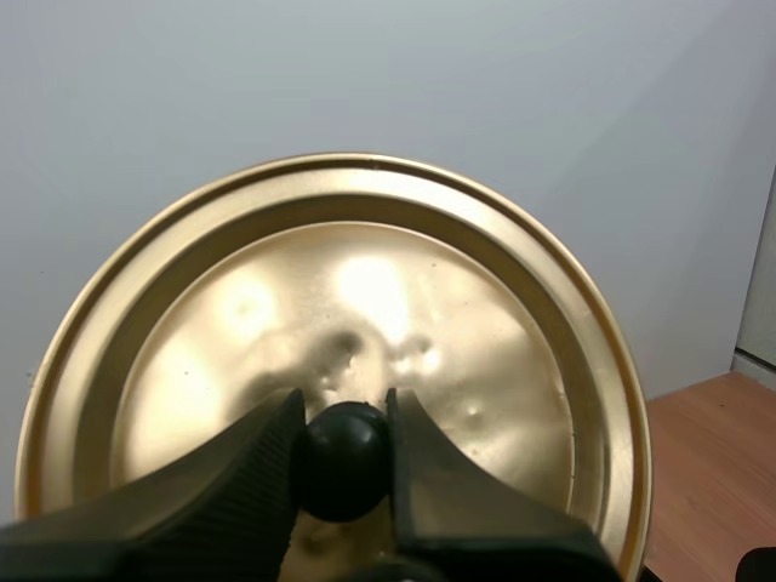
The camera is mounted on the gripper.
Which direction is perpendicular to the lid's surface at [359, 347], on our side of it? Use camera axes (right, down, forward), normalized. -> x=0.04, y=-0.21, z=-0.98
